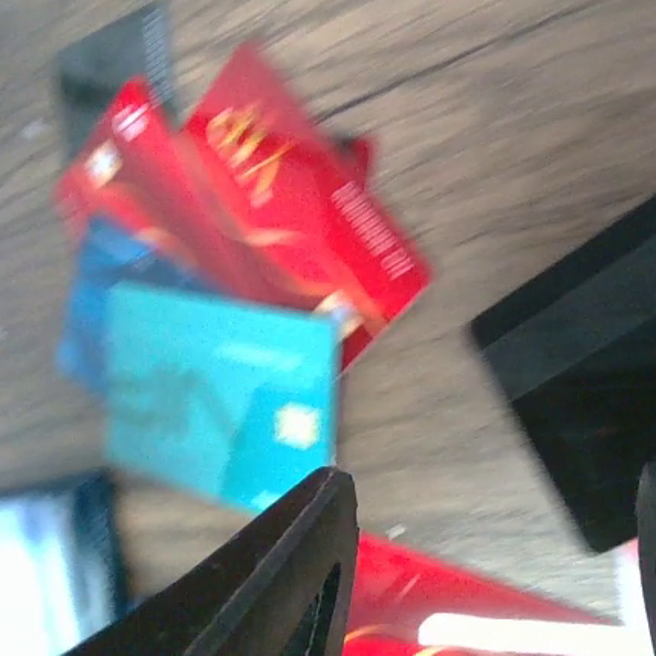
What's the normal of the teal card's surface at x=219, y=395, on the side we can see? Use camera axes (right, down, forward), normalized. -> x=-0.65, y=0.08, z=-0.76
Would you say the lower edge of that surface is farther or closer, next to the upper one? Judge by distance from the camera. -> farther
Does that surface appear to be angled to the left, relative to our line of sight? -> yes
